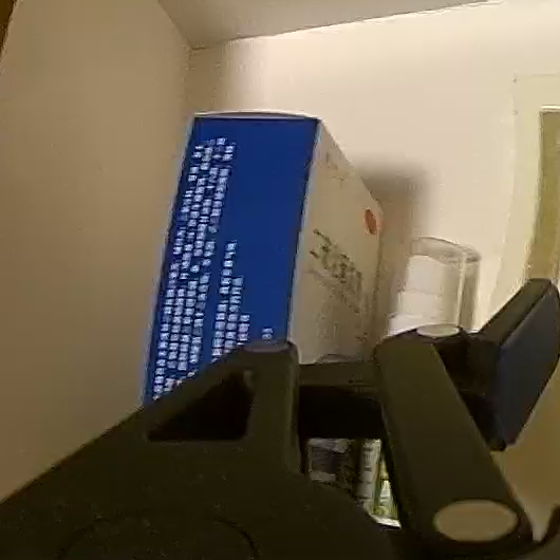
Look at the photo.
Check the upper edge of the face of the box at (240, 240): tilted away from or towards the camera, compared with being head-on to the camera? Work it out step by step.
Normal (right, down, forward): (-0.39, -0.29, -0.87)
Result: Away.
